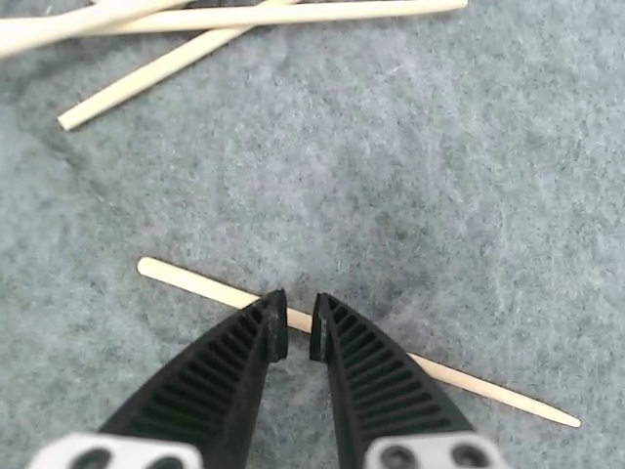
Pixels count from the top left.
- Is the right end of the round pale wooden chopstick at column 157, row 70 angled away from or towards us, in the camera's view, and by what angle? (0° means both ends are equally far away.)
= 17° away
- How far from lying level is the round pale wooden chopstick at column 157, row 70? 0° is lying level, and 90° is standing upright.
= 1°
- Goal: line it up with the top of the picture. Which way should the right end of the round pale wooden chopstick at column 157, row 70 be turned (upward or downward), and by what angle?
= turn it 29° down
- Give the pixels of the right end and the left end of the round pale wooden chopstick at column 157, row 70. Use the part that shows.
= column 248, row 20 and column 60, row 124
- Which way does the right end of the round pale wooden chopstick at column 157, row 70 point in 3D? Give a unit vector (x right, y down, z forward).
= [0.72, -0.60, 0.34]
